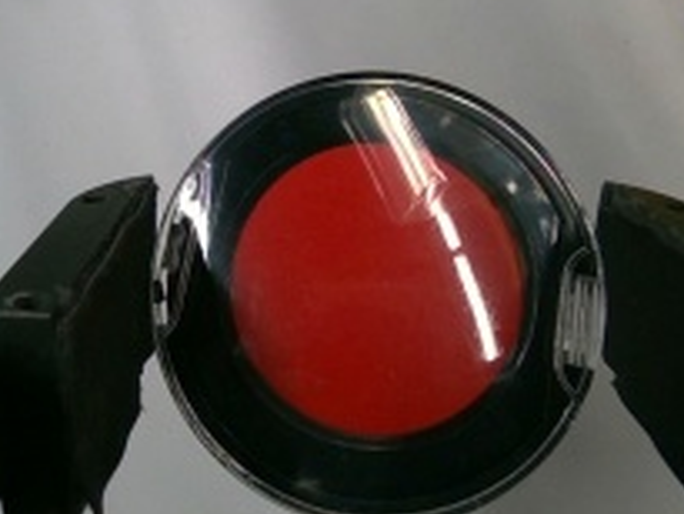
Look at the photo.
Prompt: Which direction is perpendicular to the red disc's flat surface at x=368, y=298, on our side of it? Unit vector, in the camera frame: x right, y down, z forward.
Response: [0.04, -0.14, -0.99]

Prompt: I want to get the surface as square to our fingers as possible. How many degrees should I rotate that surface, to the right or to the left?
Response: turn it 1 degree right

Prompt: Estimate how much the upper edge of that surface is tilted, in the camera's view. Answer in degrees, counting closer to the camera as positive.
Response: -5

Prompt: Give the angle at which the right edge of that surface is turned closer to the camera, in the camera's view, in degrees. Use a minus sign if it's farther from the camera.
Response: -5

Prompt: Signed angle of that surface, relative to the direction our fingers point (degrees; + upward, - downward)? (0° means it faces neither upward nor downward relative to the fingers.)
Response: 32

